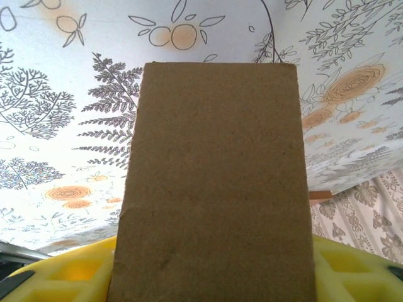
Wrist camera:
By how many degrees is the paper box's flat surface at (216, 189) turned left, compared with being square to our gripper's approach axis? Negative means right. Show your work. Normal (right, down, forward): (-0.03, -0.25, -0.97)
Fingers: (0.01, -0.43, 0.90)
Result: 1
